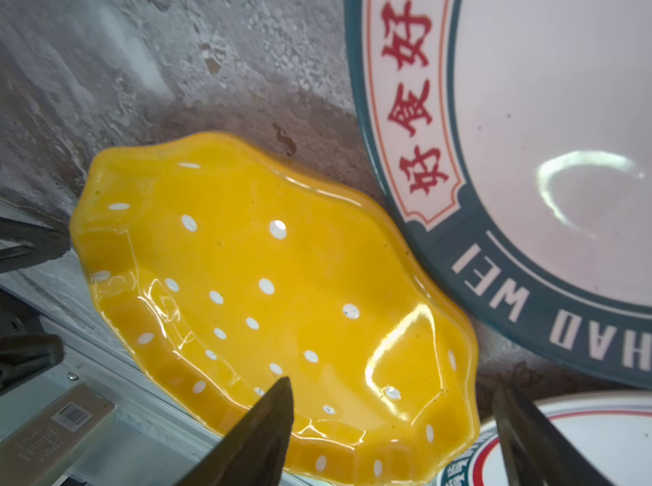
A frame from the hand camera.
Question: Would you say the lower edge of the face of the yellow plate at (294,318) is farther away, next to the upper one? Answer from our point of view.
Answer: yes

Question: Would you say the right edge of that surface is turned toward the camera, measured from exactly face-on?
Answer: yes

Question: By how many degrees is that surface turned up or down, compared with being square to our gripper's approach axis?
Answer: 3 deg down

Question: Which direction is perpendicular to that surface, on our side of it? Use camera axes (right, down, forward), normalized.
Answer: [-0.43, 0.49, -0.76]

